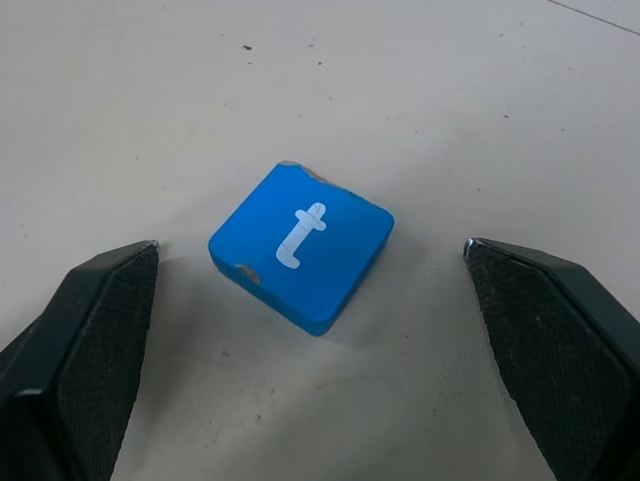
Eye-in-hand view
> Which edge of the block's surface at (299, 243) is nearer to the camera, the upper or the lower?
lower
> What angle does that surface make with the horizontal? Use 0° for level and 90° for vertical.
2°
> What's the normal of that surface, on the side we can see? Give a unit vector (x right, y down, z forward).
[0.08, -0.49, -0.87]
